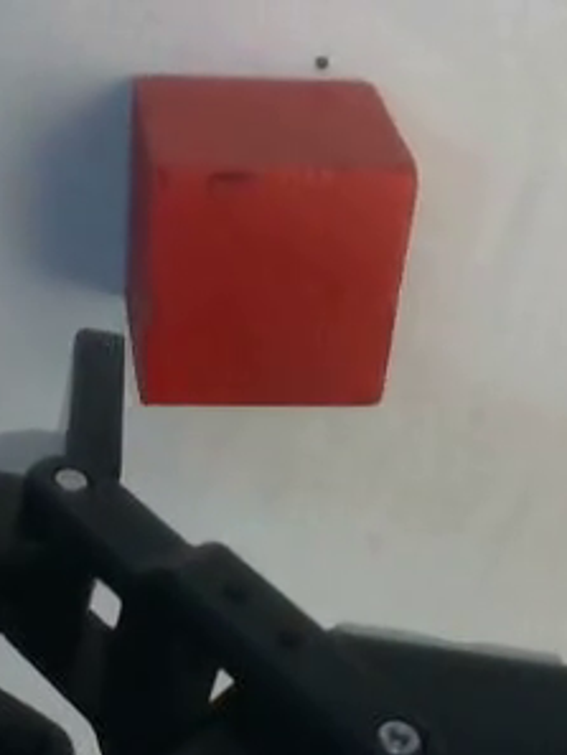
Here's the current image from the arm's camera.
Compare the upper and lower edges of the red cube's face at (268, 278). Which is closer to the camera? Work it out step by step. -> Normal (right, down, forward): x=0.14, y=0.55, z=-0.82
Result: The upper edge
